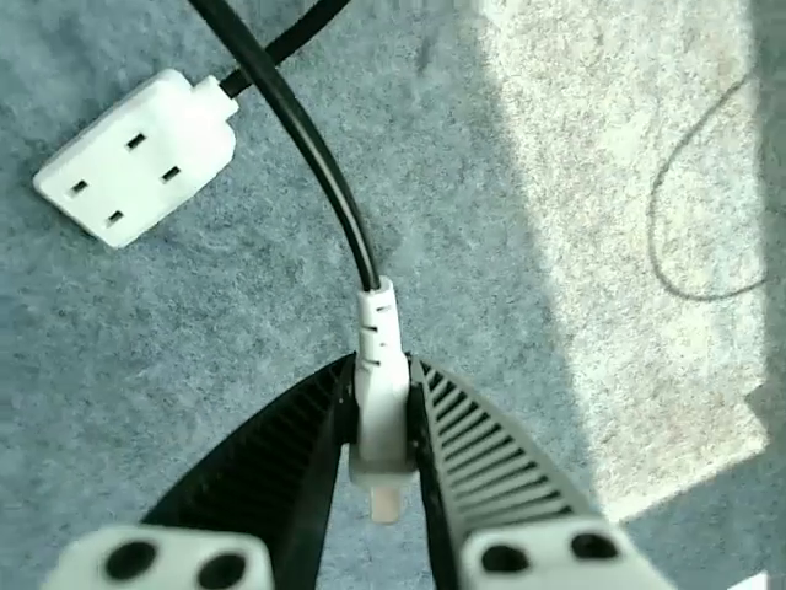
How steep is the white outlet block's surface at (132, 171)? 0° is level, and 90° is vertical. 6°.
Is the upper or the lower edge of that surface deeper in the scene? The lower edge.
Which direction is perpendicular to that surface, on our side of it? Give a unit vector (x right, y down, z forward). x=0.22, y=0.54, z=-0.82
